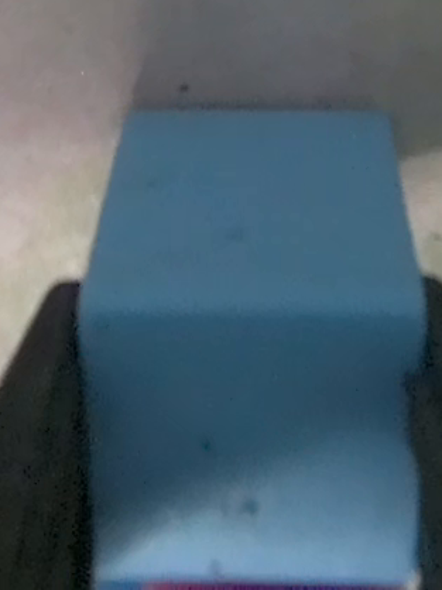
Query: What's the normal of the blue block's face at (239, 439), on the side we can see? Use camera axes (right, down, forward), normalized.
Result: x=-0.02, y=0.52, z=-0.85
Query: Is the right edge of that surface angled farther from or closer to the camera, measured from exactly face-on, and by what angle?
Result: 0 degrees
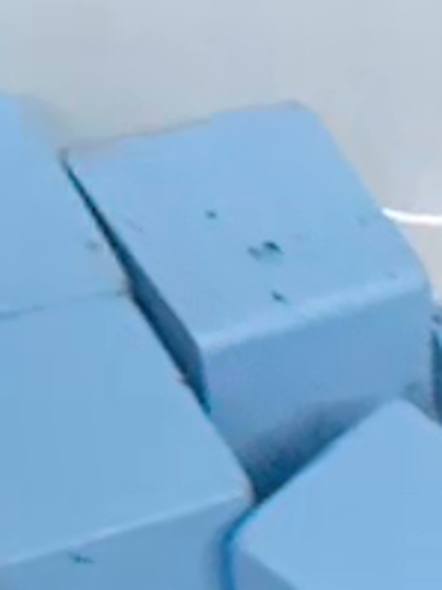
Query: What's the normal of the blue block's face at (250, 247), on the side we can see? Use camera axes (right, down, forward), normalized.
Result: x=-0.08, y=-0.63, z=-0.77
